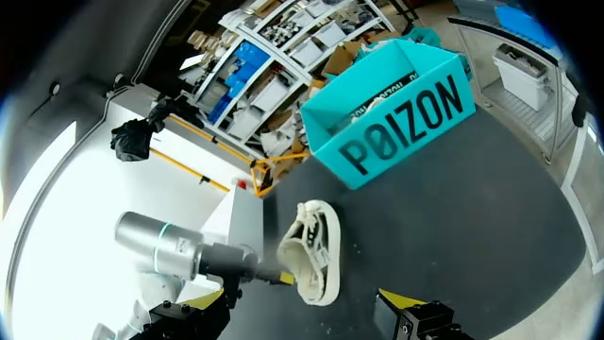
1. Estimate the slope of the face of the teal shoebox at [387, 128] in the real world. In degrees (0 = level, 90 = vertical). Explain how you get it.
Normal (right, down, forward): (0.06, 0.62, -0.79)
Up: (-0.70, -0.51, -0.49)
Result: 88 degrees
